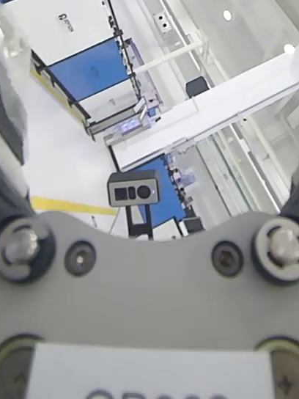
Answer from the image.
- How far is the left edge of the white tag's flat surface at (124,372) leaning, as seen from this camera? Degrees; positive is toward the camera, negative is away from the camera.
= -5
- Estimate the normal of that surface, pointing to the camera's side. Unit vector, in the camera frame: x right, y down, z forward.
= [-0.03, -0.32, -0.95]
